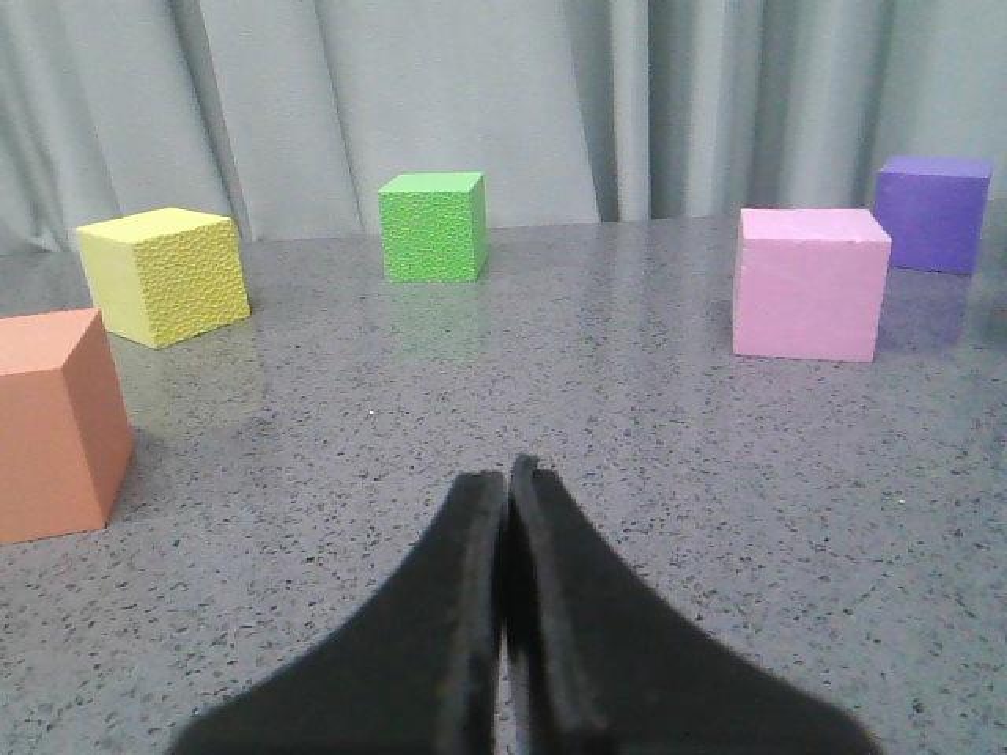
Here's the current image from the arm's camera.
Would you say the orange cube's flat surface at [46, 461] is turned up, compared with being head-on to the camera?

No.

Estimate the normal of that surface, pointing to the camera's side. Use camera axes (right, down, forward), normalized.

x=0.29, y=0.40, z=-0.87

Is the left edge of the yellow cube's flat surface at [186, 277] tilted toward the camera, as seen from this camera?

Yes.

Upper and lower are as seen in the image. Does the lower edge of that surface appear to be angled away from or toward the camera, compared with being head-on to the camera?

Away from the camera.

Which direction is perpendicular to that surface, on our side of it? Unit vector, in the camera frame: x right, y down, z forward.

x=0.78, y=0.24, z=-0.58

